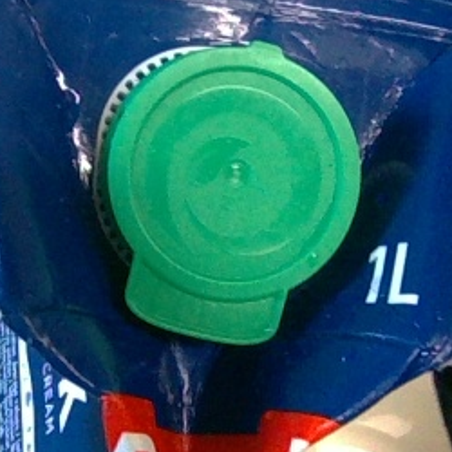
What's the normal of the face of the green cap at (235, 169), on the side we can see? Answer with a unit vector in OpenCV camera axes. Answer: x=0.16, y=0.16, z=-0.97
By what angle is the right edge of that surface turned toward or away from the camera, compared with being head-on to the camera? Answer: Away from the camera by 10°.
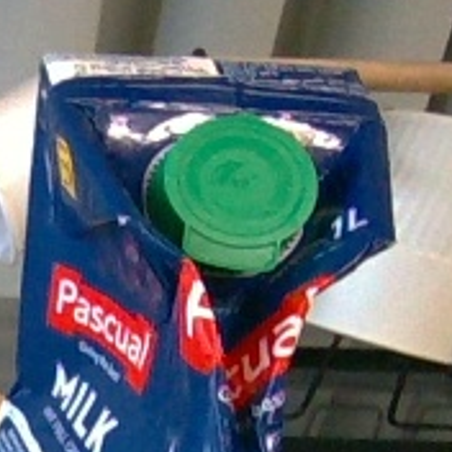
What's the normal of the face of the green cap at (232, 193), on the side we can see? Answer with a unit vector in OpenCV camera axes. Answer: x=0.26, y=-0.39, z=-0.89
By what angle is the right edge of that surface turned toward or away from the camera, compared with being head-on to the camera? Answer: Away from the camera by 16°.
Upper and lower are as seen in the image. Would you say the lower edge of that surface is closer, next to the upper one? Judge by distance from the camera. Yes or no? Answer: Yes.
